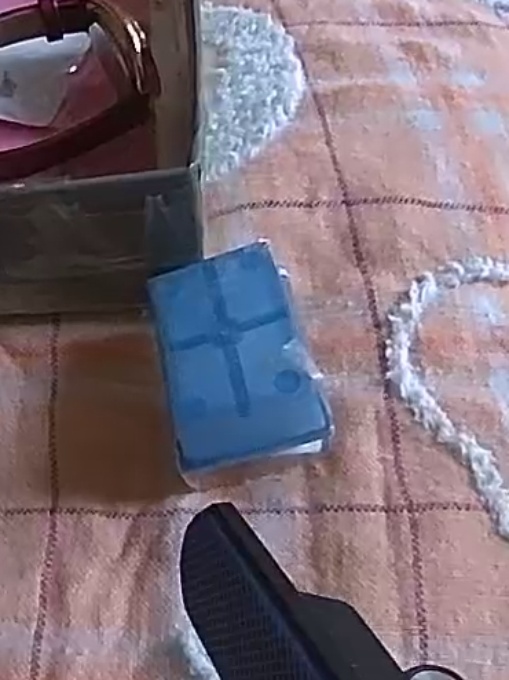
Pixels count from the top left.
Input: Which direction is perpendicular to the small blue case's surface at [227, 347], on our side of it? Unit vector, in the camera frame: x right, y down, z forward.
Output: (-0.13, -0.55, -0.82)
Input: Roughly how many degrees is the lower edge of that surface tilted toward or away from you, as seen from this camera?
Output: 34° toward
